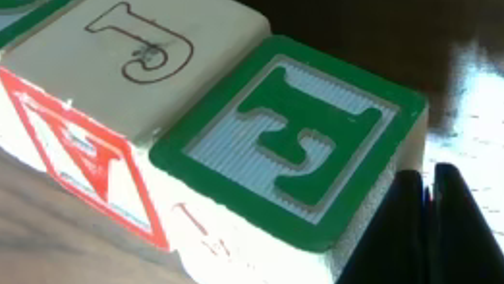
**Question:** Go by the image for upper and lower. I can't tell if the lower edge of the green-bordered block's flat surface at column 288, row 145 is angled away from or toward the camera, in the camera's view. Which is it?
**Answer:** Toward

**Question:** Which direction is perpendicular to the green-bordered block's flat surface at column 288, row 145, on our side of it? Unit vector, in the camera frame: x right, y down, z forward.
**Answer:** [-0.12, -0.55, -0.82]

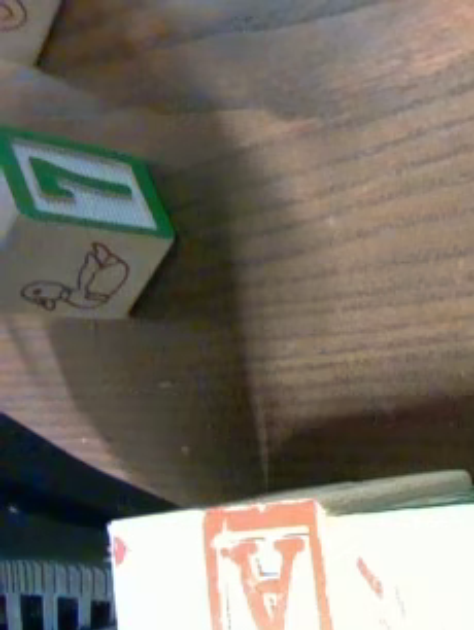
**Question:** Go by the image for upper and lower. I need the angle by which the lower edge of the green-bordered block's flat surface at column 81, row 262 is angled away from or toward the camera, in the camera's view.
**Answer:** 44 degrees away

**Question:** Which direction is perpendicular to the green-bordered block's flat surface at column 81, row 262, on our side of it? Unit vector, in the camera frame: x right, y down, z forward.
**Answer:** [0.26, 0.72, -0.65]

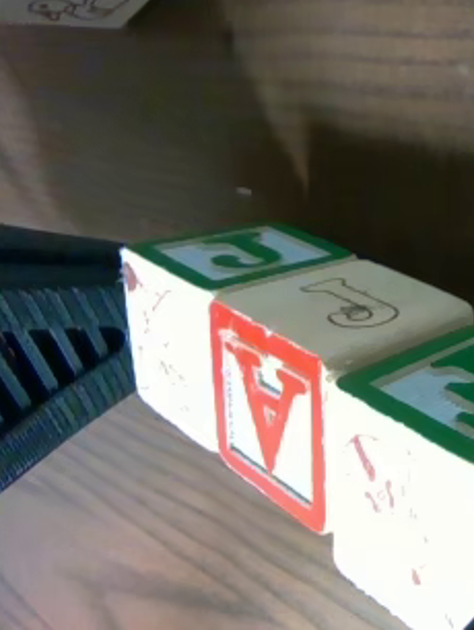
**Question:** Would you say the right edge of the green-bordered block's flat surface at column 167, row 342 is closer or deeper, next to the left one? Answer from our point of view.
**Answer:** Closer

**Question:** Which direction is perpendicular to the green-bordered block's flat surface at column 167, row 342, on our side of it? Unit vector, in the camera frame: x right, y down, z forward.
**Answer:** [-0.84, 0.24, -0.48]

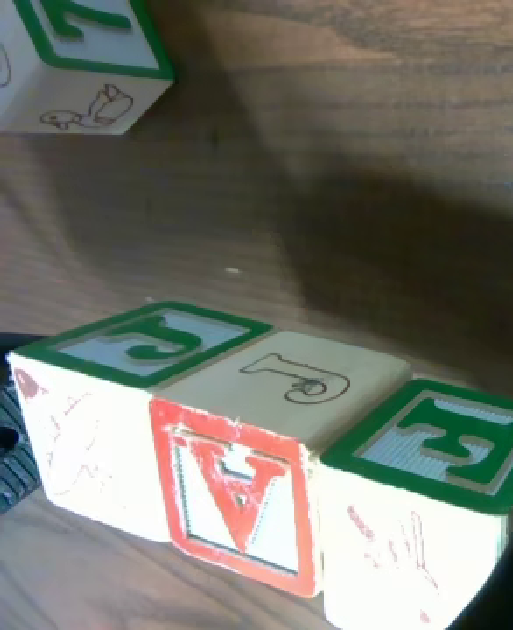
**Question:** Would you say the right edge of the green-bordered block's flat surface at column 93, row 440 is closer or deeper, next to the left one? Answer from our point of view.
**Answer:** Closer

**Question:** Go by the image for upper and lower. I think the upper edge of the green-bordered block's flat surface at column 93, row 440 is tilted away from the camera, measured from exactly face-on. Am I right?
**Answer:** No

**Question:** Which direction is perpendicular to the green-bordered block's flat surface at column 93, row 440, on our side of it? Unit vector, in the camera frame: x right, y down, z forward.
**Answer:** [-0.69, 0.29, -0.67]

